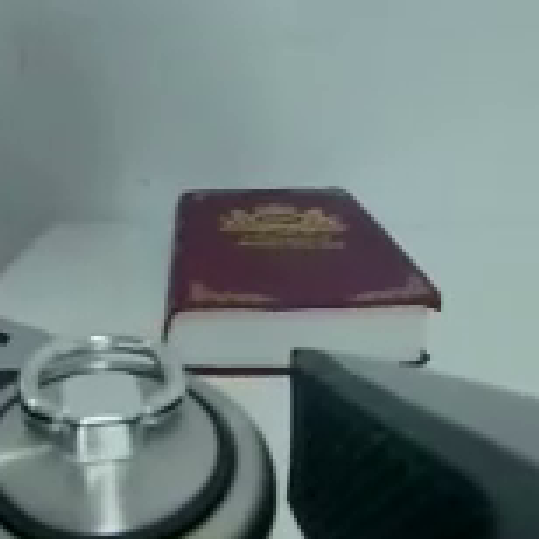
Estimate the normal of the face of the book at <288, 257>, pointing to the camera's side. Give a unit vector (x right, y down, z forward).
x=0.03, y=-0.91, z=-0.42
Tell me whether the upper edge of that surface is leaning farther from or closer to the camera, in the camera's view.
farther from the camera
